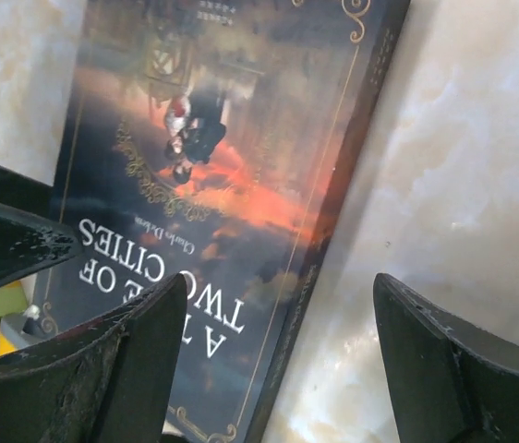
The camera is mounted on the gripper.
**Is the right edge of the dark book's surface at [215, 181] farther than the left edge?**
No.

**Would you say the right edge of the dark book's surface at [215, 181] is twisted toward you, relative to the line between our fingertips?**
Yes.

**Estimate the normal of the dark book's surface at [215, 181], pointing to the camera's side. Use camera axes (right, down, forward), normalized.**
(-0.52, 0.06, -0.85)

